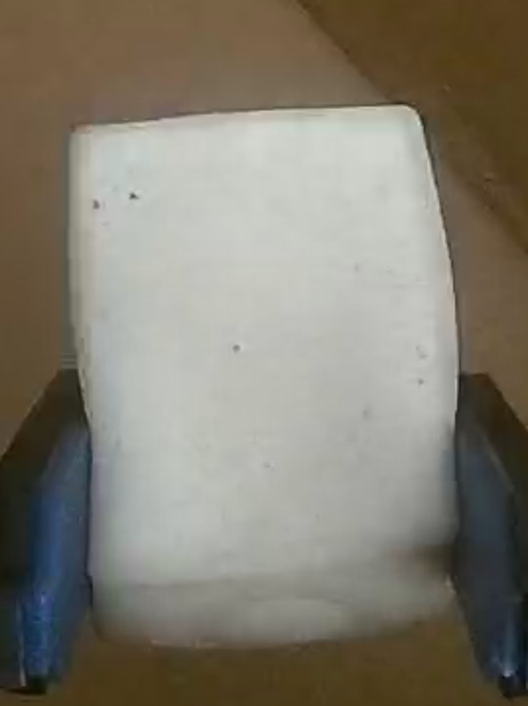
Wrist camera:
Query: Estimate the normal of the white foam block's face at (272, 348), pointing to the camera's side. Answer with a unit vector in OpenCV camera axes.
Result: x=-0.04, y=-0.34, z=-0.94
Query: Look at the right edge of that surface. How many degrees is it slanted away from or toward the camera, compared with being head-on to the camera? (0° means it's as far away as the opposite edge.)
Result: toward the camera by 2°
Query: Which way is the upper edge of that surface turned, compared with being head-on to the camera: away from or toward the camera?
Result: away from the camera
